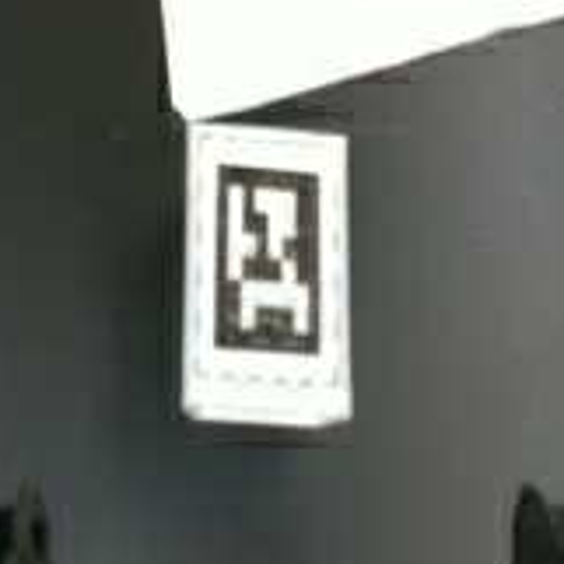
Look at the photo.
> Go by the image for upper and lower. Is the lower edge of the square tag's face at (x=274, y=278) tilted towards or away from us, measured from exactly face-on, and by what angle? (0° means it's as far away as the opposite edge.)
towards us by 10°
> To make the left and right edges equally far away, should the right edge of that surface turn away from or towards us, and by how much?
turn it towards us by 6°
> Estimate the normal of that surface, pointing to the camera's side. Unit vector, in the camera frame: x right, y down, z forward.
[0.12, -0.17, -0.98]
